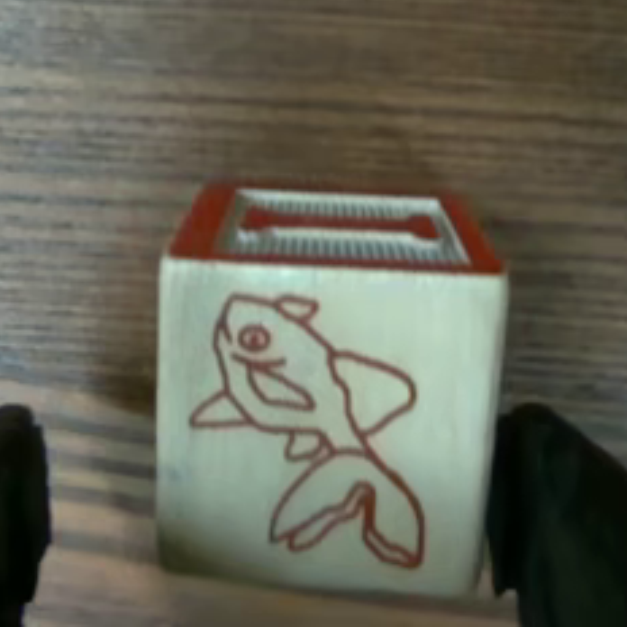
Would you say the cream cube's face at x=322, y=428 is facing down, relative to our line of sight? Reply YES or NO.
YES
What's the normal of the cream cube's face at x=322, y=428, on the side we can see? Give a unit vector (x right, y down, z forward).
x=-0.02, y=0.31, z=-0.95
